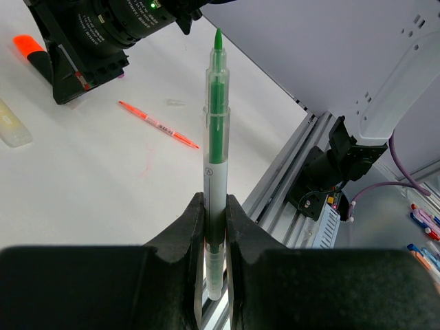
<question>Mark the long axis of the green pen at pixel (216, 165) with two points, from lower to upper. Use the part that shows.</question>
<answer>(214, 300) and (218, 29)</answer>
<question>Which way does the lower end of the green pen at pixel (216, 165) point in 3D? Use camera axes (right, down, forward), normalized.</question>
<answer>(-0.02, 0.91, 0.42)</answer>
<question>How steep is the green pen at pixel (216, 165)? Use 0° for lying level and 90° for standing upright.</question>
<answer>52°.</answer>
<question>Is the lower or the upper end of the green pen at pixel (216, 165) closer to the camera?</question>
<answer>Upper.</answer>
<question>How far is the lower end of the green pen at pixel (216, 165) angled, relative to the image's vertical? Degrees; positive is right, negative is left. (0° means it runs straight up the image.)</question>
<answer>-1</answer>
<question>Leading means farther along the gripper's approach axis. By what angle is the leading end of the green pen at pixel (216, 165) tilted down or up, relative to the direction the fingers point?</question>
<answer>66° up.</answer>
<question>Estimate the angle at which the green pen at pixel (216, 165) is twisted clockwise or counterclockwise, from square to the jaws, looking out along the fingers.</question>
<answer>1° clockwise.</answer>
